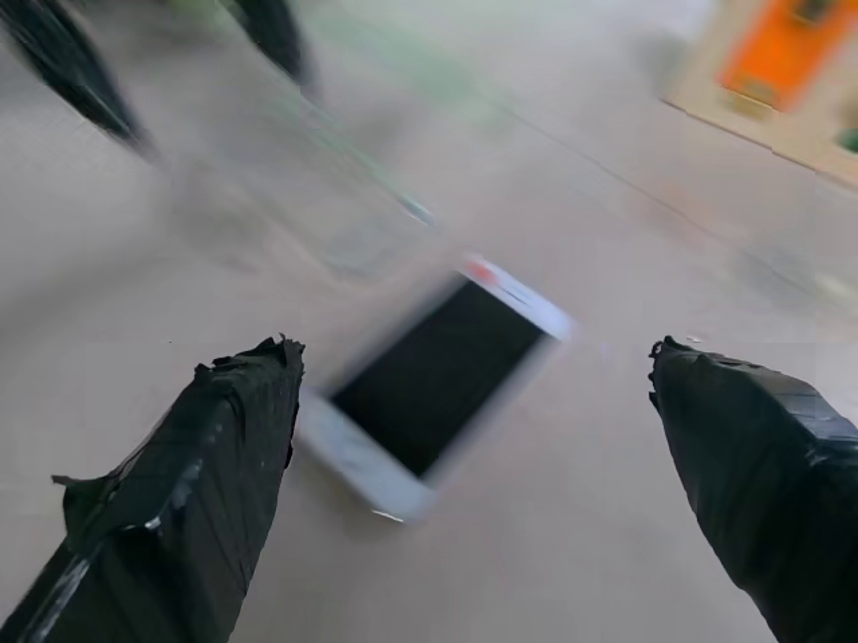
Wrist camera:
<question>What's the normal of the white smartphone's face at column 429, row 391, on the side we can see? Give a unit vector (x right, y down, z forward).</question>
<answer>[0.17, -0.59, -0.79]</answer>
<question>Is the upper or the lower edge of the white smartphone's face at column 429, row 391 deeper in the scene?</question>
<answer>Upper</answer>
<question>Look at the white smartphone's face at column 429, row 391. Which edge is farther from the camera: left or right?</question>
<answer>Right</answer>
